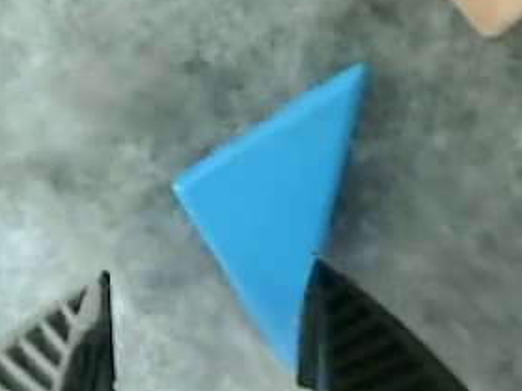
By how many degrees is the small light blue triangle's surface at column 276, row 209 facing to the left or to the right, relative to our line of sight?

0 degrees

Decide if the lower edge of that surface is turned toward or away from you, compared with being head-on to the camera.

away from me

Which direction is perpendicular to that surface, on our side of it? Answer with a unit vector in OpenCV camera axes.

(-0.02, 0.22, -0.97)

